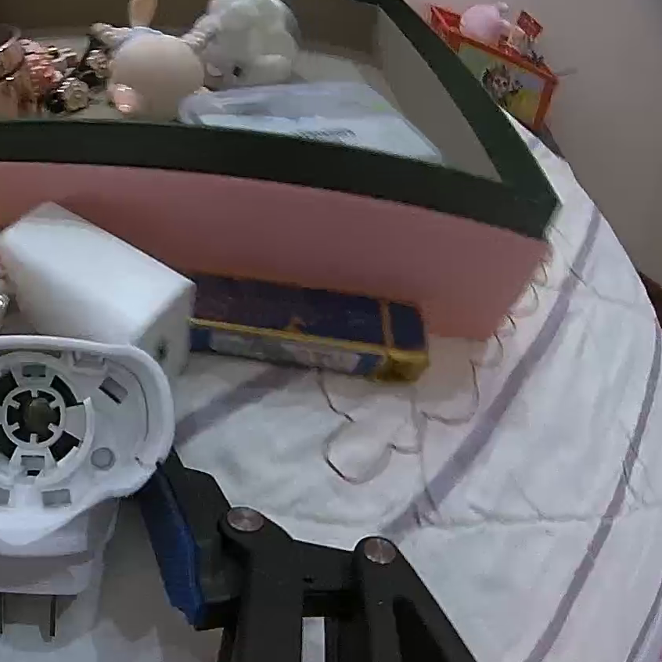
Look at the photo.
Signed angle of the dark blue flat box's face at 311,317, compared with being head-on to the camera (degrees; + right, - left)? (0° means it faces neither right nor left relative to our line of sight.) 17
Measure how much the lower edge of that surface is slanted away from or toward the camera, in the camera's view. Toward by 32°
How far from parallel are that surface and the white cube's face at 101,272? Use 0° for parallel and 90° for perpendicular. 8°
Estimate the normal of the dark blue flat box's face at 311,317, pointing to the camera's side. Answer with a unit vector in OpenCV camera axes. (0.28, -0.50, -0.82)
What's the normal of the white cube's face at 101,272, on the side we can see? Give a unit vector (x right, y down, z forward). (0.31, -0.60, -0.74)
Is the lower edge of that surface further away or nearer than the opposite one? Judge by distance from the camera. Nearer
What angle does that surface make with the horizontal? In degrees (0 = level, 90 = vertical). 2°
